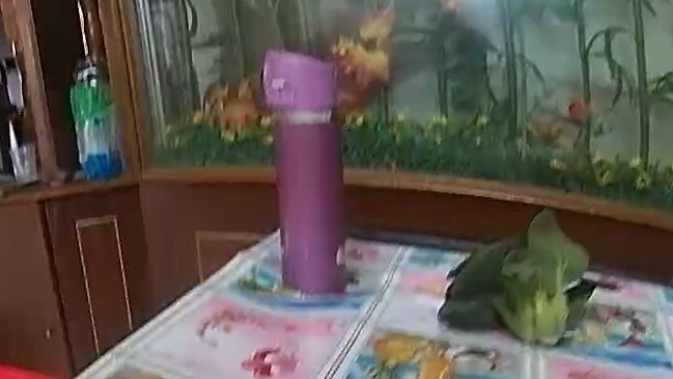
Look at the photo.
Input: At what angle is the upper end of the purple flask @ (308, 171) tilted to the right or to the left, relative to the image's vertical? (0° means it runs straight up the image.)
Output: Left by 5 degrees
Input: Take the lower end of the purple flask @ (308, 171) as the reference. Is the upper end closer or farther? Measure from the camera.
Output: Closer
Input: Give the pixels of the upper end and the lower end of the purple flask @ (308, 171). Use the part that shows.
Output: (295, 50) and (316, 294)
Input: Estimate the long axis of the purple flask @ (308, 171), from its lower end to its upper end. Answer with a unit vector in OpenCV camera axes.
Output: [-0.03, -0.98, -0.19]
